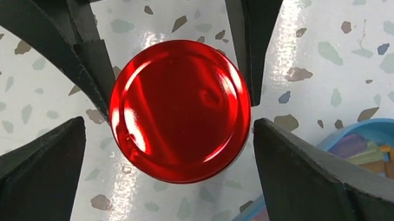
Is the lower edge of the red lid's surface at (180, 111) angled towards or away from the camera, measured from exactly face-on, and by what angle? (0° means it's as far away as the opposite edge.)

Towards by 7 deg

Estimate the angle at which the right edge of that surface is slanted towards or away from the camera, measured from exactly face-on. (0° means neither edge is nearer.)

Towards by 6 deg

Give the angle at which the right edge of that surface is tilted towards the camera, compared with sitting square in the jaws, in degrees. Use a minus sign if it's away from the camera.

7

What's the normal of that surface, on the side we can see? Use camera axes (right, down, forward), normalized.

(-0.05, -0.12, -0.99)

